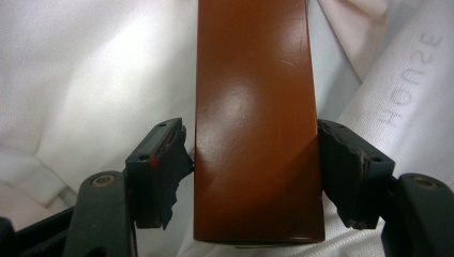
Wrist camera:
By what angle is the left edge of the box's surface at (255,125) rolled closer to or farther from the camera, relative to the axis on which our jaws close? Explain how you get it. Normal (right, down, forward): [-0.04, -0.17, -0.98]
Line between the fingertips: [1.00, 0.00, 0.00]
Result: 2 degrees farther
